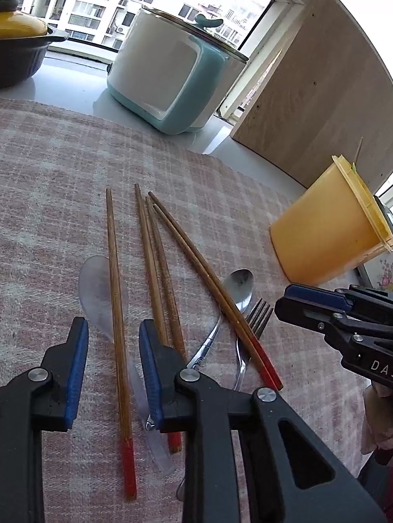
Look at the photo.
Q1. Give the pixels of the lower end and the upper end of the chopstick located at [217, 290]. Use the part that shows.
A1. [277, 391] and [147, 193]

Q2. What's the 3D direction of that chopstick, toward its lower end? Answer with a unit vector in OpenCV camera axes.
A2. x=0.58, y=0.81, z=-0.09

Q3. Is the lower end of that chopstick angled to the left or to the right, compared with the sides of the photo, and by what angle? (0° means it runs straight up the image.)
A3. 33° right.

